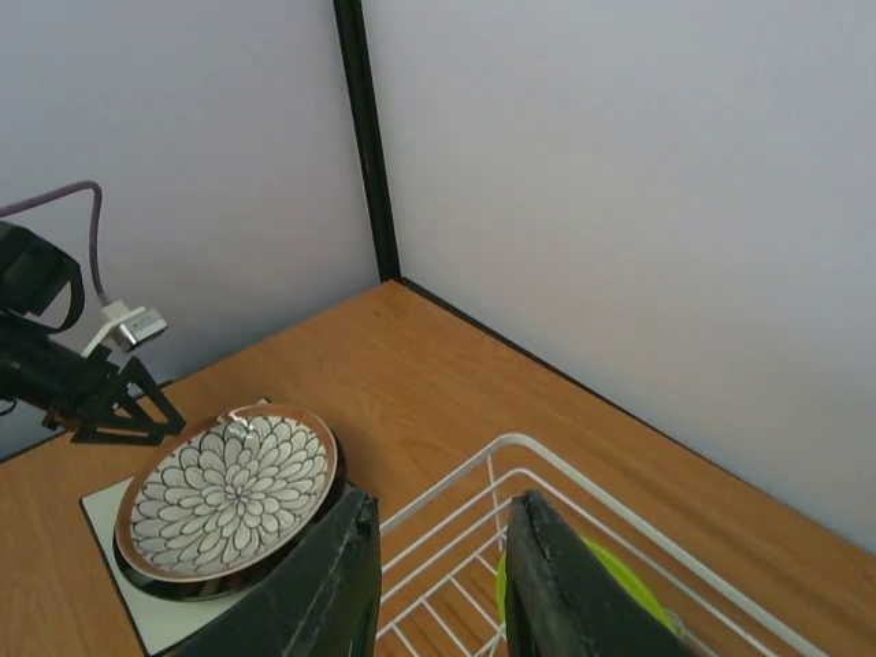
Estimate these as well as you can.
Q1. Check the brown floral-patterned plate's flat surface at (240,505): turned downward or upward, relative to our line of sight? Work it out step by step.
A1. Normal (right, down, forward): x=-0.13, y=-0.80, z=-0.59
Result: Up

